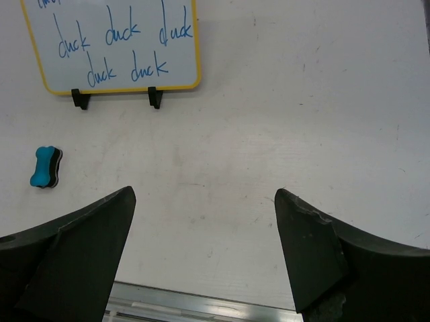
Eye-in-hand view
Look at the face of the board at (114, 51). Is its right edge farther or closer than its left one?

Closer

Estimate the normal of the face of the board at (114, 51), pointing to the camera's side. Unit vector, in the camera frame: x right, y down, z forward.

(-0.20, 0.35, -0.91)

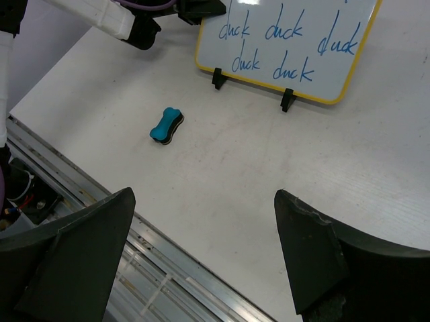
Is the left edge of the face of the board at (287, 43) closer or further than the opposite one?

Further

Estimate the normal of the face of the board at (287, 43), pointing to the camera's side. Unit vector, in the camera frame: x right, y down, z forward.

(-0.55, 0.15, -0.82)

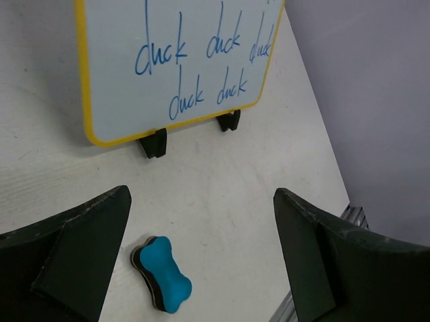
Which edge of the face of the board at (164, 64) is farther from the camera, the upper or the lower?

Lower

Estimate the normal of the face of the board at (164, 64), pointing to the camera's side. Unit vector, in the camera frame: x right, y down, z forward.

(0.78, 0.40, -0.49)

